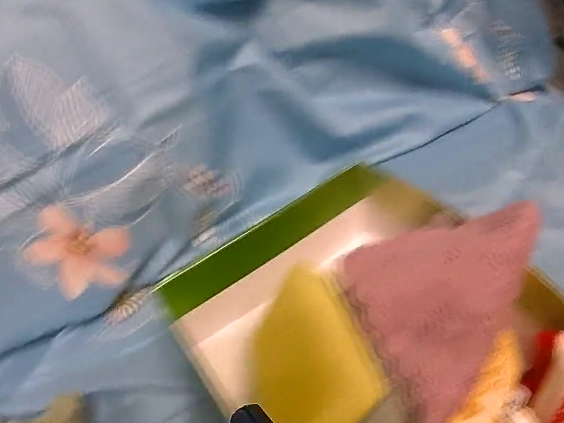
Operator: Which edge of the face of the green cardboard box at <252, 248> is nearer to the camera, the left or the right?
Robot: the left edge
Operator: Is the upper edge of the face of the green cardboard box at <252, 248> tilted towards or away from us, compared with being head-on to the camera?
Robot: towards us
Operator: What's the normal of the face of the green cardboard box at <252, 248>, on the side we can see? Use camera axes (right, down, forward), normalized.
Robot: (0.61, 0.34, -0.71)
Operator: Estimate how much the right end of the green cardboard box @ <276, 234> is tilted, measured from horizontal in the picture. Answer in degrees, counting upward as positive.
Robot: 33
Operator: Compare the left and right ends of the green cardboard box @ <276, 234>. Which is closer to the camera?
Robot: the left end
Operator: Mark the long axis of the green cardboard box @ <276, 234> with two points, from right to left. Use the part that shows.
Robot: <385, 159> and <161, 307>
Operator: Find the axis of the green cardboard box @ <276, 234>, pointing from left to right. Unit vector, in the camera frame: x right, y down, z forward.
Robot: (0.77, -0.48, 0.42)
